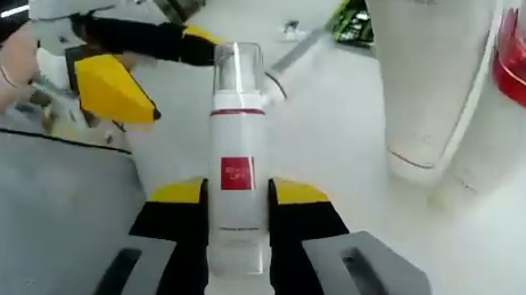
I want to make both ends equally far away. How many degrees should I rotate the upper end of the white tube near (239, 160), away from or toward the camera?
Turn it 2° toward the camera.
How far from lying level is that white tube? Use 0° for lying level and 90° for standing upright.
24°.
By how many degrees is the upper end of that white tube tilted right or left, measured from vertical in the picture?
0°.
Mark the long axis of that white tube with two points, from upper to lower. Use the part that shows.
(238, 43) and (239, 275)
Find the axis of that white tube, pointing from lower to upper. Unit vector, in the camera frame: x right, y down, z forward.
x=-0.03, y=-1.00, z=0.08
